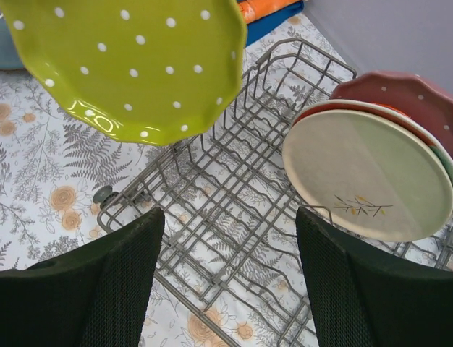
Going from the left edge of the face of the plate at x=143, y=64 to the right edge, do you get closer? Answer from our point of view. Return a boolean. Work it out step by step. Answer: Normal (right, down, forward): (-0.17, 0.65, -0.75)
Result: True
